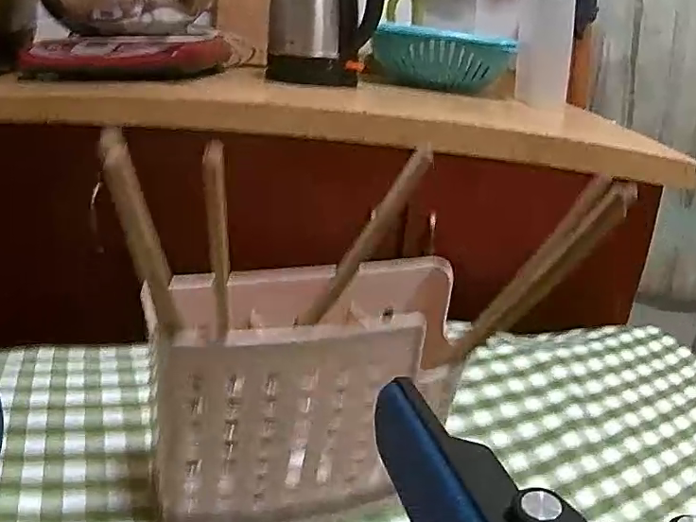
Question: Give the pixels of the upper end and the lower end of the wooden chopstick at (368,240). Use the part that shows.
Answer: (429,148) and (304,330)

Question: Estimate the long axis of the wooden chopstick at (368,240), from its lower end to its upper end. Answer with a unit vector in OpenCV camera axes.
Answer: (0.55, -0.78, -0.29)

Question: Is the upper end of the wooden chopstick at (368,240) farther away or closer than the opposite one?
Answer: closer

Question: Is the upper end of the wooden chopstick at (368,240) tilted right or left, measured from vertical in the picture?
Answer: right

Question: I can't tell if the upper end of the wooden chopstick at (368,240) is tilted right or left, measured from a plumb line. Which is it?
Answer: right

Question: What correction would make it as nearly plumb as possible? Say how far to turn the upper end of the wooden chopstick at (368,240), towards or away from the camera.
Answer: turn it 4° towards the camera

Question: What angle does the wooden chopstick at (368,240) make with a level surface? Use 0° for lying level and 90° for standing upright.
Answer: 63°

